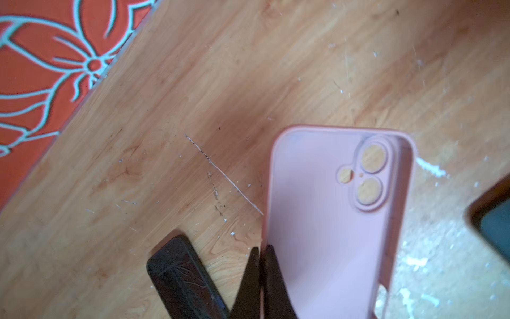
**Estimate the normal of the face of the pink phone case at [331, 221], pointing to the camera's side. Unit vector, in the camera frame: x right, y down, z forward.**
(0.04, 0.21, -0.98)

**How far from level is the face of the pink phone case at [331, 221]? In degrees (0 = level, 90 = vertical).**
23 deg.

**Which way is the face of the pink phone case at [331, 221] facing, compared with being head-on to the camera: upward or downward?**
Down.

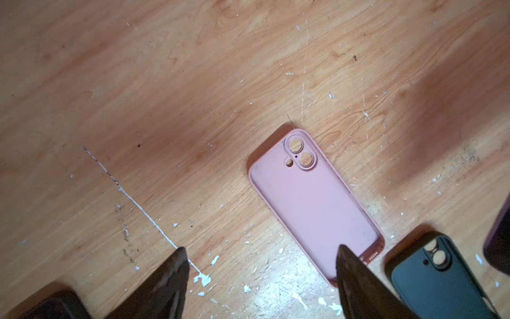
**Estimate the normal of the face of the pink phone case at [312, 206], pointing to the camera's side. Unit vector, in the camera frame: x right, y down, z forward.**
(0.02, 0.03, -1.00)

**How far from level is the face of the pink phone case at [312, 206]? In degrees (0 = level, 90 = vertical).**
1 deg.

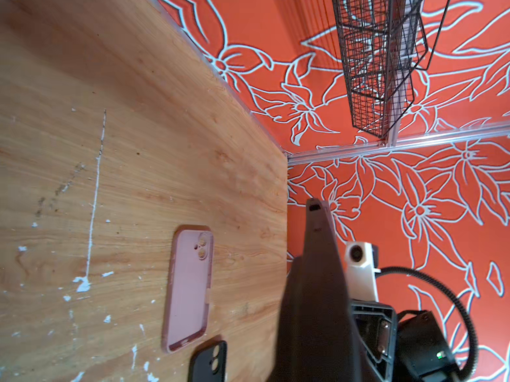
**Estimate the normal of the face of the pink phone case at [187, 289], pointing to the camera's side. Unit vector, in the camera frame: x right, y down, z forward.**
(0.87, -0.09, -0.48)

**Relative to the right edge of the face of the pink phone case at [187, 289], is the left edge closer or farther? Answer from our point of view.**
Closer.

